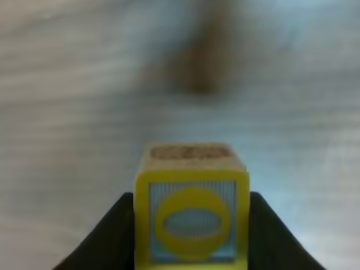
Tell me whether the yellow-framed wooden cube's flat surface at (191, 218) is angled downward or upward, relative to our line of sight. Down
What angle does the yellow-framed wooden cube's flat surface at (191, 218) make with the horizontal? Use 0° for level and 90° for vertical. 18°
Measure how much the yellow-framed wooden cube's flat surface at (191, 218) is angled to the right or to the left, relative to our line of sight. 3° right
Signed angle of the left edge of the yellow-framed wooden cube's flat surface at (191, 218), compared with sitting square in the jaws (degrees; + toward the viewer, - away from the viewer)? 2
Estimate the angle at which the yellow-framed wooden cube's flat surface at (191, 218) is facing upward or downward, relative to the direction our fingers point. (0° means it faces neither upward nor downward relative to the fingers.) 25° up
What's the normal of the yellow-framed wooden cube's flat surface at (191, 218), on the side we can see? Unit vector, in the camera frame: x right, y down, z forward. [0.01, 0.13, -0.99]
